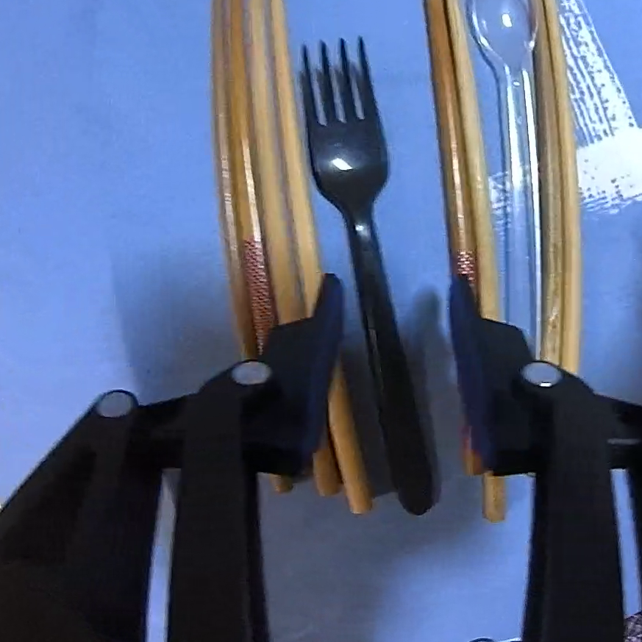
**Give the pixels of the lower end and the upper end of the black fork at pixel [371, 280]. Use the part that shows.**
[419, 514] and [330, 41]

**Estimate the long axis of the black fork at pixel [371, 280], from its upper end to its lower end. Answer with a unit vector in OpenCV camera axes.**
x=0.18, y=0.97, z=0.13

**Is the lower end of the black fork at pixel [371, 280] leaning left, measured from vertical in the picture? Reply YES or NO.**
NO

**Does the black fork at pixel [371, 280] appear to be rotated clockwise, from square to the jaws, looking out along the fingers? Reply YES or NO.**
NO

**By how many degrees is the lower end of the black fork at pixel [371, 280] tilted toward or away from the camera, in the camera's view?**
5 deg away

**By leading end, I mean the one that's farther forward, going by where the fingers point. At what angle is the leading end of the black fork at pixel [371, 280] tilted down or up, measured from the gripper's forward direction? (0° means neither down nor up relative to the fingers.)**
66 deg up

